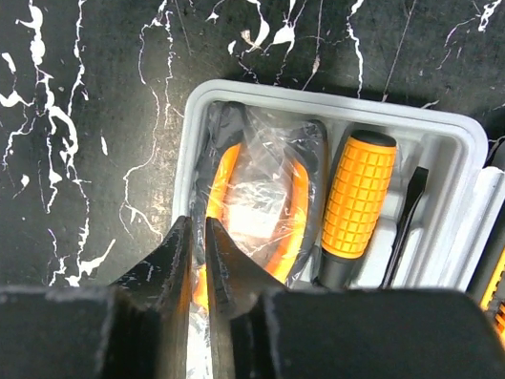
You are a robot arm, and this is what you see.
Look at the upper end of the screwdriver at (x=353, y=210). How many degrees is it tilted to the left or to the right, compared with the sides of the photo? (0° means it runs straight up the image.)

18 degrees to the right

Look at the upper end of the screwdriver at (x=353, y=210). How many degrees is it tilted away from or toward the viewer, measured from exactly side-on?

21 degrees toward the viewer

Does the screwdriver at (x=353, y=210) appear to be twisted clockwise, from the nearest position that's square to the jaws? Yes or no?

yes

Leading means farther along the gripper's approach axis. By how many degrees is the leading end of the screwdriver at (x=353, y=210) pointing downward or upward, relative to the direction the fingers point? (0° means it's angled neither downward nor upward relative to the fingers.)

62 degrees upward

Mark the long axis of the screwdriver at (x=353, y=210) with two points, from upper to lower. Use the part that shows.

(x=378, y=132) and (x=328, y=288)

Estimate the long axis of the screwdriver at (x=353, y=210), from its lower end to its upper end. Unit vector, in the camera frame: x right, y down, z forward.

(0.19, -0.91, -0.36)

